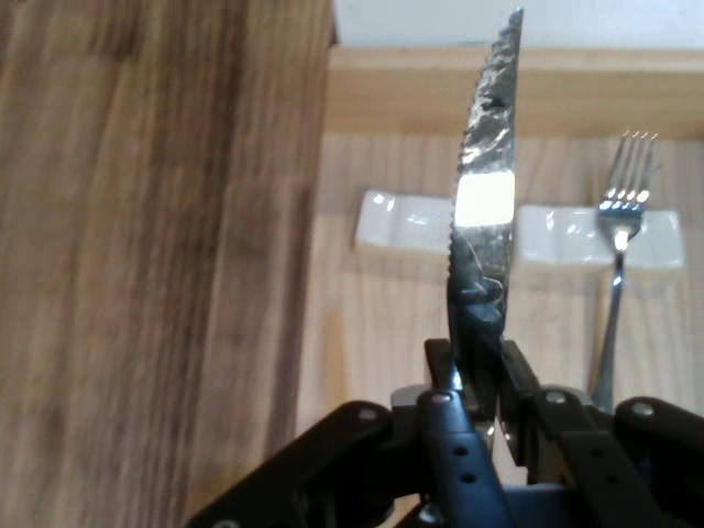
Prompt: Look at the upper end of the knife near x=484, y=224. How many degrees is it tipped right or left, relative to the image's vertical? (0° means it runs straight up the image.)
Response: right by 4 deg

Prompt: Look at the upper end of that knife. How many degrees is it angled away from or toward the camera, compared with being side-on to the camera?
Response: toward the camera by 4 deg

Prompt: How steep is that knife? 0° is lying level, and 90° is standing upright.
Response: 23 deg

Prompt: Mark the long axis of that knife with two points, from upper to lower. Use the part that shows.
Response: x=501, y=9 and x=469, y=427

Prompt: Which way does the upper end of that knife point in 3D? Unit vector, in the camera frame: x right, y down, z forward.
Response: x=0.05, y=-0.99, z=-0.14

